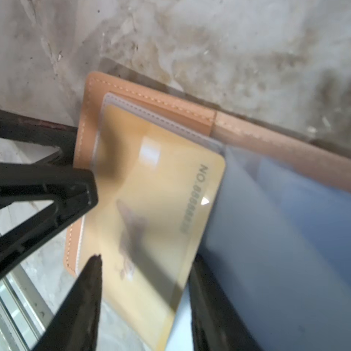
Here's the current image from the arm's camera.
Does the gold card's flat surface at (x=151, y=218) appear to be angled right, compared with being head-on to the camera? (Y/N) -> N
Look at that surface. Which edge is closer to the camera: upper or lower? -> Upper.
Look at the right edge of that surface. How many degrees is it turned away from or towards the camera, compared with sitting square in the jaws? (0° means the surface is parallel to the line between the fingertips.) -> 35° towards.
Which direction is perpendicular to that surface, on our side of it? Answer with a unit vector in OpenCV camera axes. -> [-0.47, 0.26, -0.84]
